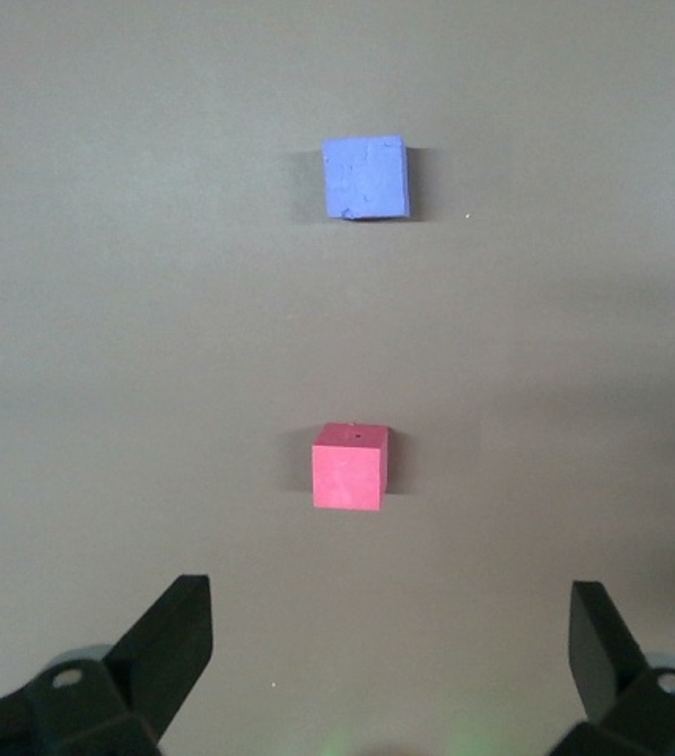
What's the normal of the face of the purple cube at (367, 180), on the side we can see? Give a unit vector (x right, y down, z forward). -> [-0.18, 0.23, -0.96]
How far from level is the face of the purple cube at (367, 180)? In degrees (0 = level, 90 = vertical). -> 1 degree
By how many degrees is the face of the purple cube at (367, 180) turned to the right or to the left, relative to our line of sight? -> 8 degrees left
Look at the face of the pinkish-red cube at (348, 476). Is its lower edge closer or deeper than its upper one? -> Deeper
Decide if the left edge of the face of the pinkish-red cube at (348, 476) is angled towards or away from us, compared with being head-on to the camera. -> Away
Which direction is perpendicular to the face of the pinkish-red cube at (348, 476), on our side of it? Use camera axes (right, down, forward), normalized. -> [-0.19, 0.25, -0.95]
